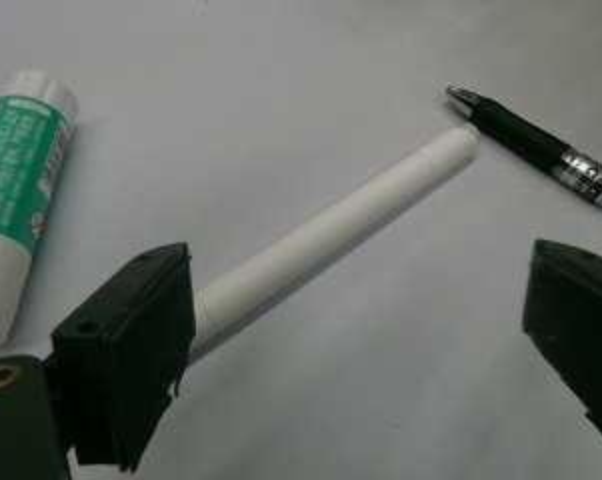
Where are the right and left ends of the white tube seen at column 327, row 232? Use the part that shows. column 476, row 130 and column 182, row 330
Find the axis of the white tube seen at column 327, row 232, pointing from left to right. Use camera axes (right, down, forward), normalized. x=0.78, y=-0.52, z=0.35
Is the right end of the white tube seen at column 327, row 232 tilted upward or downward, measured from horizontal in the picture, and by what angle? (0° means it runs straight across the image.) 34 degrees up
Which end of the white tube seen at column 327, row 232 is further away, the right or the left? Right
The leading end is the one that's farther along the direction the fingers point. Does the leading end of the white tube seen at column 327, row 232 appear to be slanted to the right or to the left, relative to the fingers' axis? Right
